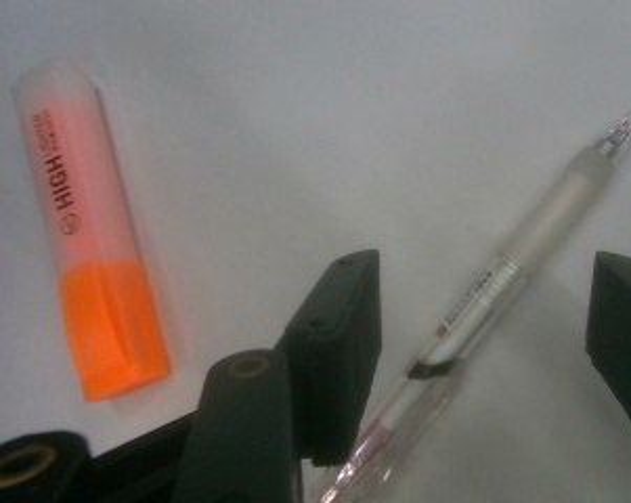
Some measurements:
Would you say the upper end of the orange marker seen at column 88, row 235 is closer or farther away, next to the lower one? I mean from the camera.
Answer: Farther away.
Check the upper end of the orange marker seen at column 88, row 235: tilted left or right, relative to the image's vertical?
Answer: Left.
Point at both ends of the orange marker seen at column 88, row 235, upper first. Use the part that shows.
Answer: column 45, row 60 and column 126, row 391
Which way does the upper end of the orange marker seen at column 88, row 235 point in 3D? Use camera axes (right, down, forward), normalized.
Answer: (-0.31, -0.90, 0.30)
